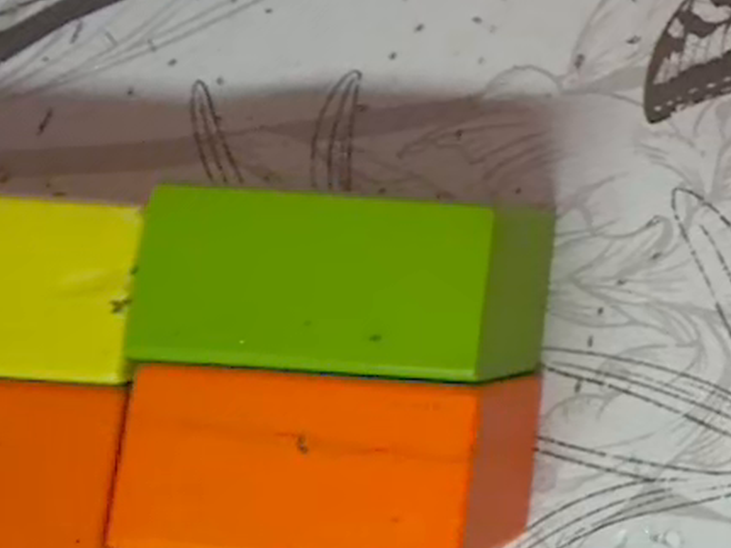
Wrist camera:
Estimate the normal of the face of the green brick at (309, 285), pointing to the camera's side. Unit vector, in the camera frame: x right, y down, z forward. [-0.46, -0.03, -0.89]
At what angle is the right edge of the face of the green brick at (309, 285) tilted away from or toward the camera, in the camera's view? 29° toward
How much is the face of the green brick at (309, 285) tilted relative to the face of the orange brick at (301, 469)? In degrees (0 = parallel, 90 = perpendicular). 0°
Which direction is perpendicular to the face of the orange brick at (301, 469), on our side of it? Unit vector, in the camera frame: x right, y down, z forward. [-0.46, -0.03, -0.89]
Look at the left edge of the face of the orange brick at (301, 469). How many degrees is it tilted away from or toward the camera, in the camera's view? 30° away
